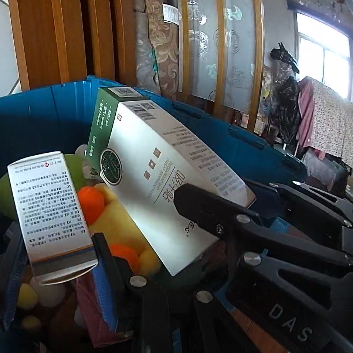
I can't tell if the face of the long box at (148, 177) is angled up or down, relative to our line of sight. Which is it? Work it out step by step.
Normal (right, down, forward): [-0.58, 0.20, -0.79]
Result: down
